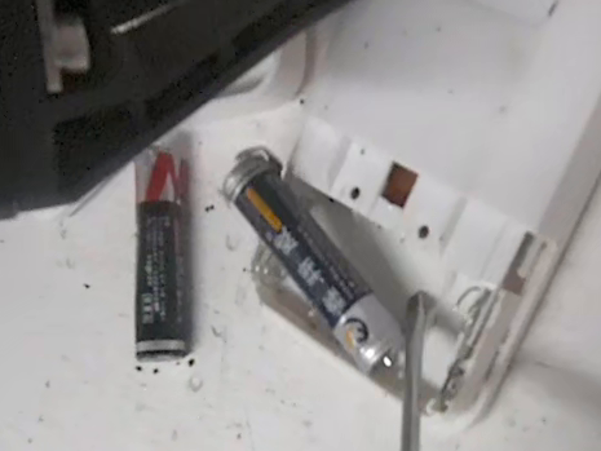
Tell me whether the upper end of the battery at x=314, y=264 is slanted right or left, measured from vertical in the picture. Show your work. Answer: Ends: upper x=234, y=159; lower x=392, y=365
Result: Left.
